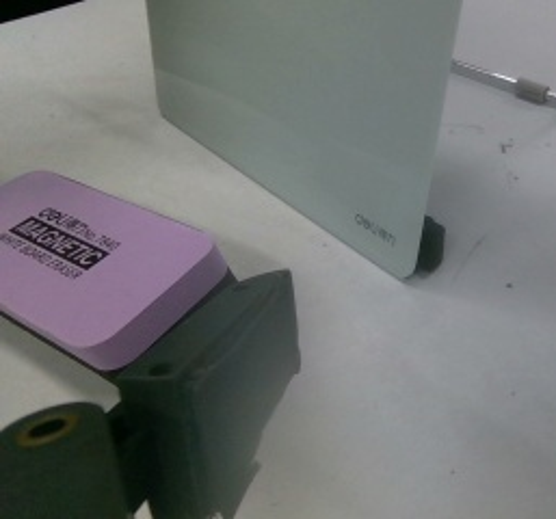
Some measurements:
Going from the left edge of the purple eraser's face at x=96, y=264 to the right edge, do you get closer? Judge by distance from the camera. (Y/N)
Y
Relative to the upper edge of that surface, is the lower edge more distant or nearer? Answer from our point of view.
nearer
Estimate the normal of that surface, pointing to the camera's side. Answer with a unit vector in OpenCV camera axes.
(-0.31, -0.69, -0.65)
